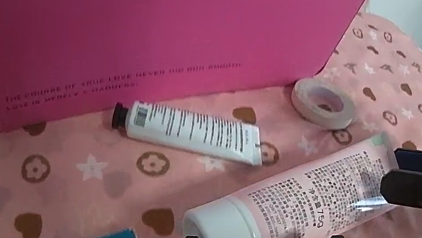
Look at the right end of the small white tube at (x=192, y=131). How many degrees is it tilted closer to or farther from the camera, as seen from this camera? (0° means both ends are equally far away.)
Farther by 12°.

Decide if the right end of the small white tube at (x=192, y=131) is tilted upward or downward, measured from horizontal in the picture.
Down.

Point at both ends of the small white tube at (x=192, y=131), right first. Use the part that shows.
(x=272, y=151) and (x=112, y=113)

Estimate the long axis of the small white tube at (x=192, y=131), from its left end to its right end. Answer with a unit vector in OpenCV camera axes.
(0.94, 0.24, 0.23)

